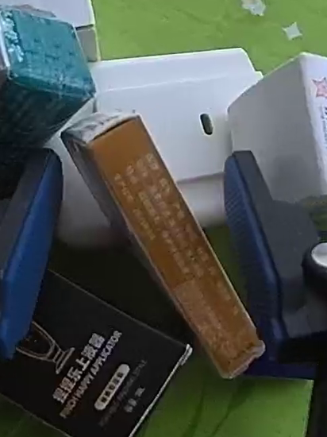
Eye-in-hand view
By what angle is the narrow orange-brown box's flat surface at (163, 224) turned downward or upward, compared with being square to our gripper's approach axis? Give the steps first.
Normal (right, down, forward): (0.34, 0.26, -0.90)
Fingers: (-0.04, -0.60, 0.80)
Result: up by 21°

